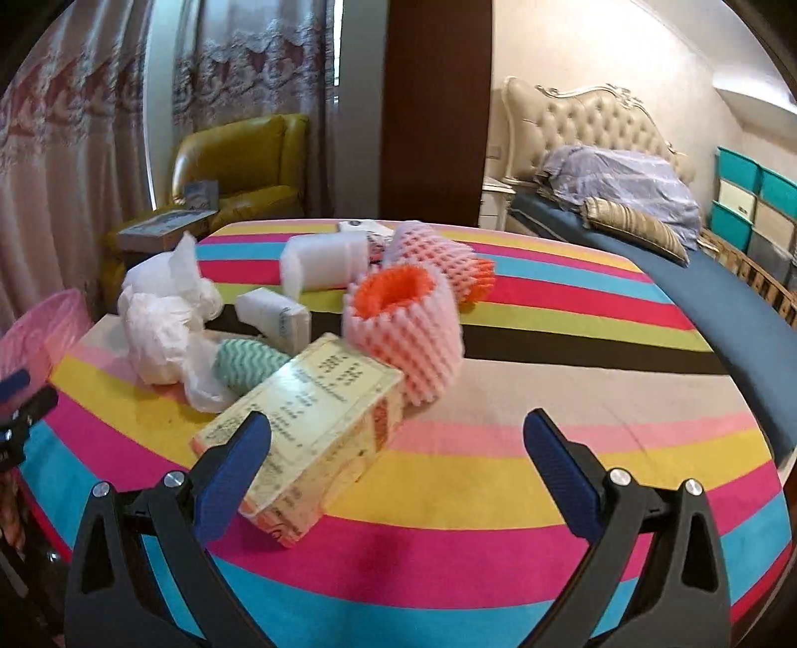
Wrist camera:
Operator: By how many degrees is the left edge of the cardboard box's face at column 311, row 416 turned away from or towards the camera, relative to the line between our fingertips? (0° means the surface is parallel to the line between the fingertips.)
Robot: Towards by 3°.
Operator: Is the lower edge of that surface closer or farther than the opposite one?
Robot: Closer.
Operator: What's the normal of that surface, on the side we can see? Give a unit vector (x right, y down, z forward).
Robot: x=0.05, y=-0.80, z=-0.60
